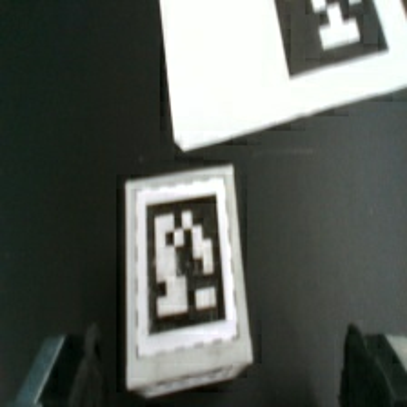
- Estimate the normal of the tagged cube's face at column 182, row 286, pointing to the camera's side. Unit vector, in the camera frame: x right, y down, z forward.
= x=0.04, y=-0.40, z=-0.91
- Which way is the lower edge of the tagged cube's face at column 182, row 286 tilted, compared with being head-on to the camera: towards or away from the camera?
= towards
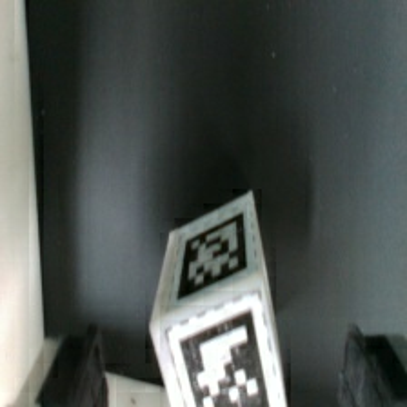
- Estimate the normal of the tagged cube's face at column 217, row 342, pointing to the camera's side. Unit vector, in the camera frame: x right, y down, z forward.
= x=-0.08, y=0.39, z=-0.92
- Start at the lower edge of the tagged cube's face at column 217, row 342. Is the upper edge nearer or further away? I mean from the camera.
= nearer
